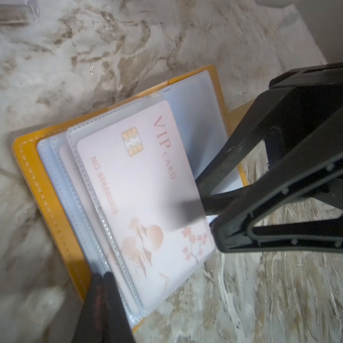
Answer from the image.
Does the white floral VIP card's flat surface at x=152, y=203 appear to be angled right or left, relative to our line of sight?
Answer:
Right
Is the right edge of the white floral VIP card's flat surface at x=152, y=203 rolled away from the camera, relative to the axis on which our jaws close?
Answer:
Yep
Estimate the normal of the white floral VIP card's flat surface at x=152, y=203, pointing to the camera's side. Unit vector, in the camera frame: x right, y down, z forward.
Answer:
[0.67, 0.01, -0.75]
